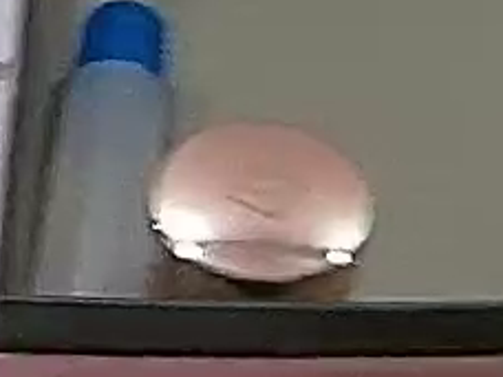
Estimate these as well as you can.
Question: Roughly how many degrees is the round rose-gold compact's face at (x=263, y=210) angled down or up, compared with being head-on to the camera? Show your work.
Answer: Normal (right, down, forward): (0.07, -0.68, -0.73)
Result: up by 42°

